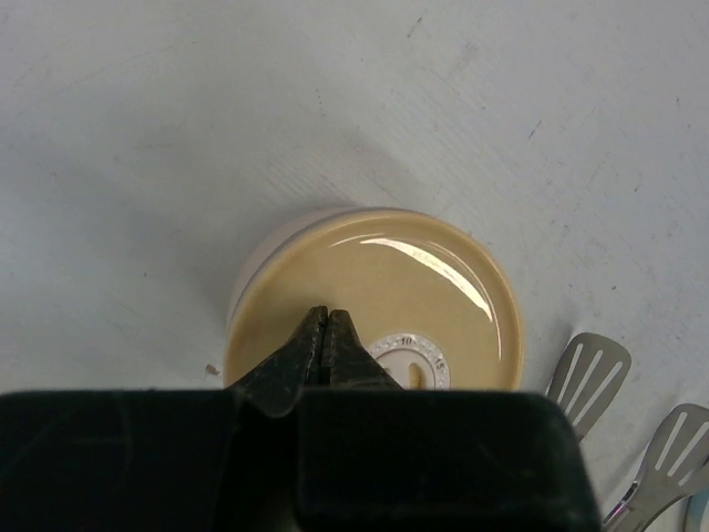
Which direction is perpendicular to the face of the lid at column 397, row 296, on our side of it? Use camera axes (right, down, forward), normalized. (0.32, 0.13, -0.94)
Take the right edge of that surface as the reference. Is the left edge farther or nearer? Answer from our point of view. Nearer.
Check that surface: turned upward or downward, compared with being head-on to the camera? Downward.
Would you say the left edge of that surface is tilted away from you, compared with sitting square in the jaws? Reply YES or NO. NO
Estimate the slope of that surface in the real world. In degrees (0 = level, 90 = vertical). 2 degrees.
